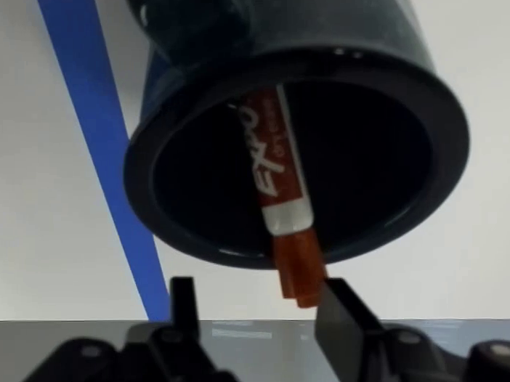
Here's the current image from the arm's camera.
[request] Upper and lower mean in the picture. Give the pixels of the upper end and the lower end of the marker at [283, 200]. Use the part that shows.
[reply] [257, 90] and [309, 308]
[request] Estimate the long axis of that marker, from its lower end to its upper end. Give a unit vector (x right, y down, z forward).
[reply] (-0.24, -0.97, -0.06)
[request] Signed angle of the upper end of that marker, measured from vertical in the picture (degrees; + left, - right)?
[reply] 13
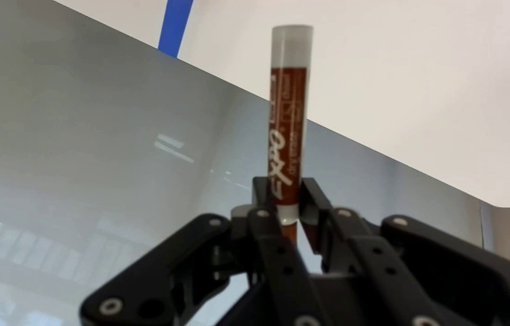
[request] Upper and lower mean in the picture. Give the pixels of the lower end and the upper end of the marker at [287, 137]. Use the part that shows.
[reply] [284, 243] and [291, 25]
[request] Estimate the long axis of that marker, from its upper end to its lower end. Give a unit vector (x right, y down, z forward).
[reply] (0.00, 0.96, 0.28)
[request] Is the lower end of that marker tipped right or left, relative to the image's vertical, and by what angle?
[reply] 2° left.
